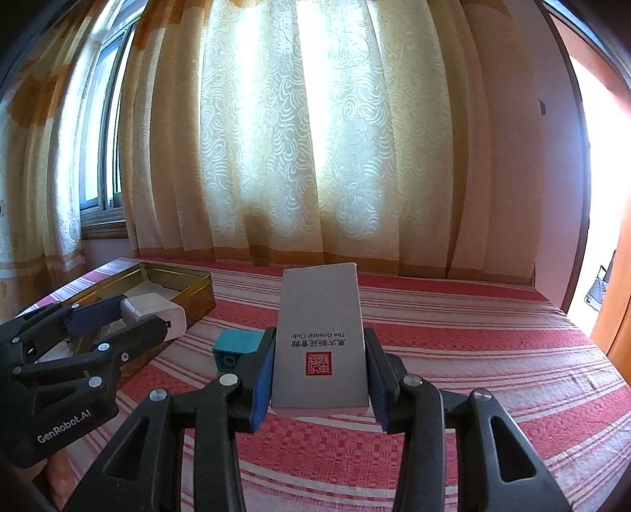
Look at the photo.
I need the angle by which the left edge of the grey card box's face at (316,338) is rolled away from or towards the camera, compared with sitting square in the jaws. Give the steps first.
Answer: Normal (right, down, forward): x=-0.12, y=-0.68, z=-0.73
Line between the fingertips: x=1.00, y=0.00, z=-0.01
Result: 7 degrees away
